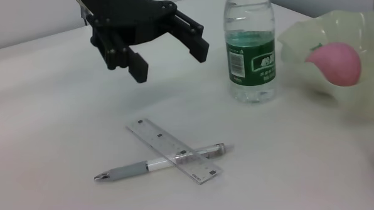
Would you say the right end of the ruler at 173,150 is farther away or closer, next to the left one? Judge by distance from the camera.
closer
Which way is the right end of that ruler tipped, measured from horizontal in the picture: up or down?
down
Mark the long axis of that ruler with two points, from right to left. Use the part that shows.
215,182 and 132,119
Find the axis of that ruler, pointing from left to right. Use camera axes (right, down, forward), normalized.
(0.59, 0.33, -0.73)
